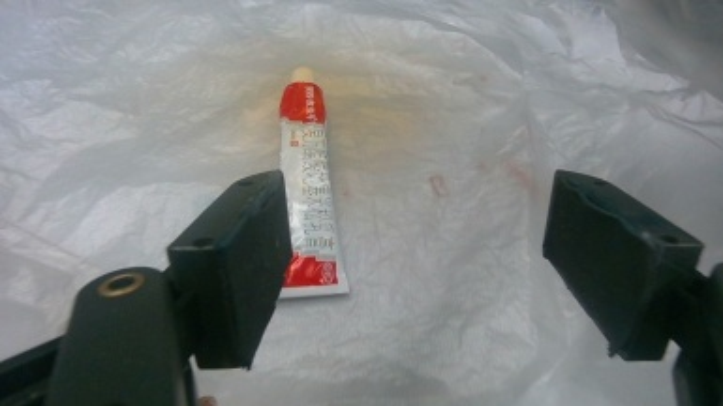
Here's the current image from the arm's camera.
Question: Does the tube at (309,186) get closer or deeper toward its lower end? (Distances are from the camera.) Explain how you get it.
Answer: Ends: lower (319,296); upper (298,68)
Axis, upper to lower (right, down, forward): x=0.14, y=0.83, z=-0.54
Result: closer

